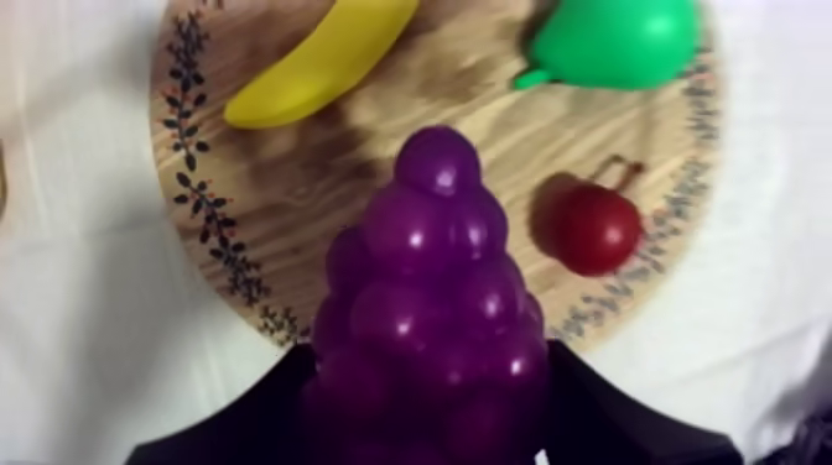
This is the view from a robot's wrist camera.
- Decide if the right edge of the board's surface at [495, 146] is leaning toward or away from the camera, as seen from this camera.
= Away.
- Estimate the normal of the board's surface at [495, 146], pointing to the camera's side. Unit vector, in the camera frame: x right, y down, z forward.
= [0.08, 0.23, -0.97]
